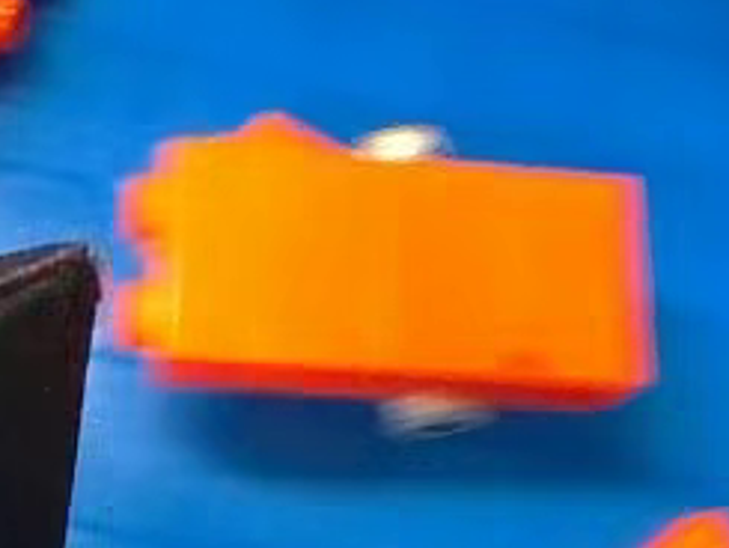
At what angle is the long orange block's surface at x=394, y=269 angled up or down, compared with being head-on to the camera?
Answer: 24 deg up
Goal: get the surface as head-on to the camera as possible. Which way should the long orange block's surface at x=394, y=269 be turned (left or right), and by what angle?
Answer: turn it 13 deg left
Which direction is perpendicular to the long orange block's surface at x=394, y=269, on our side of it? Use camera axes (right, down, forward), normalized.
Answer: (0.18, -0.39, -0.90)
